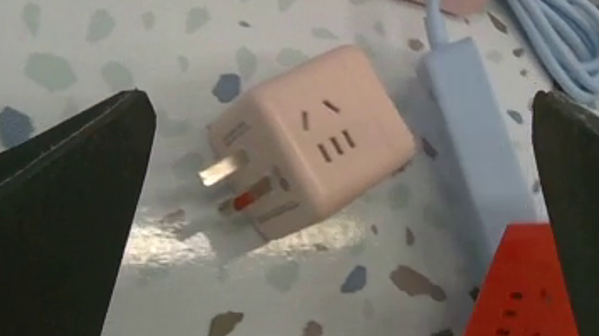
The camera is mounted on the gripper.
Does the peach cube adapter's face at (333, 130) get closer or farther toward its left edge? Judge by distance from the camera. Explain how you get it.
Normal (right, down, forward): x=0.41, y=-0.23, z=-0.88
Result: closer
